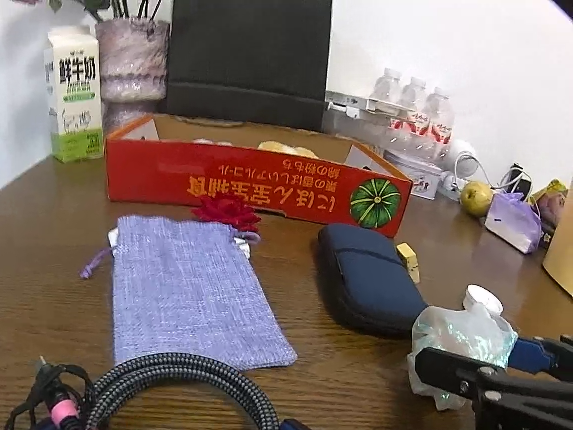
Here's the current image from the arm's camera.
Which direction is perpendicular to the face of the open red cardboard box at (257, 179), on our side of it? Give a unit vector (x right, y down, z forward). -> (0.10, 0.40, -0.91)
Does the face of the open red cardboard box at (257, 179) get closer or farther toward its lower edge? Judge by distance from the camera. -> Farther.
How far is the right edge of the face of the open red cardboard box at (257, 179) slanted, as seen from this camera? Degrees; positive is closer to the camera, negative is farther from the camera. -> -2
